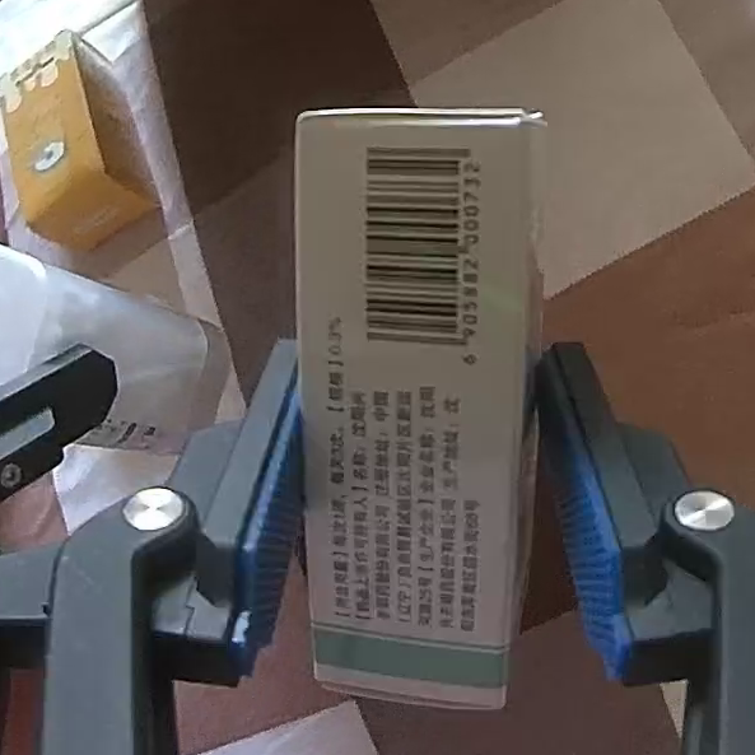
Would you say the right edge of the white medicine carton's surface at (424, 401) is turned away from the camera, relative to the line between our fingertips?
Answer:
No
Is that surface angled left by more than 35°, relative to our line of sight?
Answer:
No
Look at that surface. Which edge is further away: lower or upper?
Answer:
The lower edge
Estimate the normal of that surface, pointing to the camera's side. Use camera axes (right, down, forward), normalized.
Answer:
(-0.27, 0.30, -0.92)
